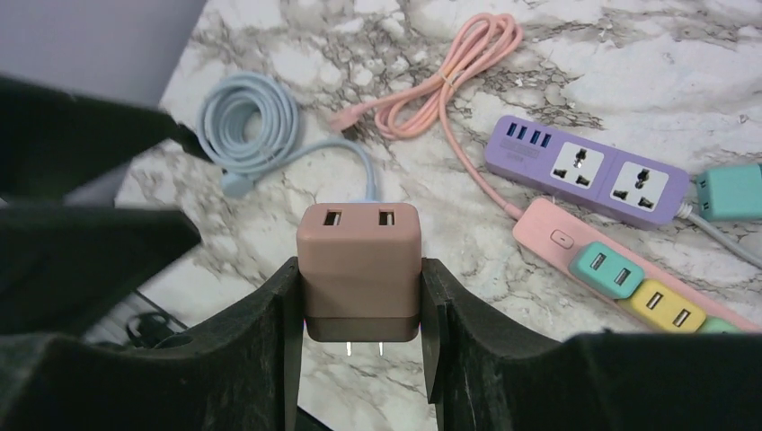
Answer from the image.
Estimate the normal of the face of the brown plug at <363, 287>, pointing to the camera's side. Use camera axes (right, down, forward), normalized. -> (-0.03, 0.38, -0.93)
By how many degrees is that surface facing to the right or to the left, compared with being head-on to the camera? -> 5° left
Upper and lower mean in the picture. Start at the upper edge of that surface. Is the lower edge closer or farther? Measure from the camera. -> farther
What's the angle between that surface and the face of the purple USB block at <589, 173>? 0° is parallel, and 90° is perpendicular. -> 36°
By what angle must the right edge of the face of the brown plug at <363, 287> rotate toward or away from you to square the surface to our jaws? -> turn it 2° away from me
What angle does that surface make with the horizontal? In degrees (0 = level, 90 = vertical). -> 36°
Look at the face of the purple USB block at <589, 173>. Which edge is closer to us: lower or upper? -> lower
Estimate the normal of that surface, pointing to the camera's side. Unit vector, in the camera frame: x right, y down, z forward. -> (-0.34, -0.16, -0.93)
